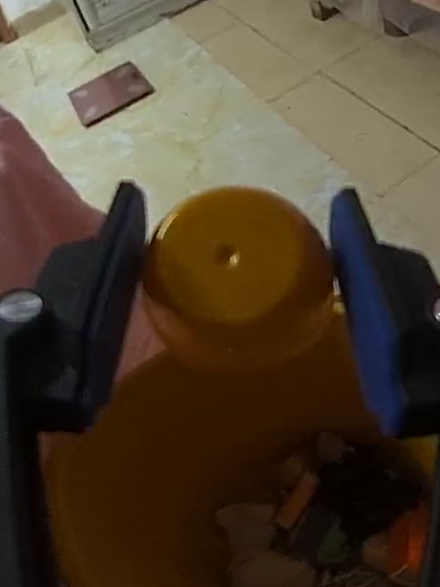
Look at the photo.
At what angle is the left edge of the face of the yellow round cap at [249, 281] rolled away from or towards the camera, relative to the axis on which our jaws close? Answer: away by 6 degrees
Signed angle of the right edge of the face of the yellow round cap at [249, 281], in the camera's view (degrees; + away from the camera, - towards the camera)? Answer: -4
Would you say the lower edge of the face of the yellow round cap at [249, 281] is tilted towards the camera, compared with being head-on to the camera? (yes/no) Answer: yes
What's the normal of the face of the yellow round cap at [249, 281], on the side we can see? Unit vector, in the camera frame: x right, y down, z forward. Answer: (-0.12, -0.19, -0.97)
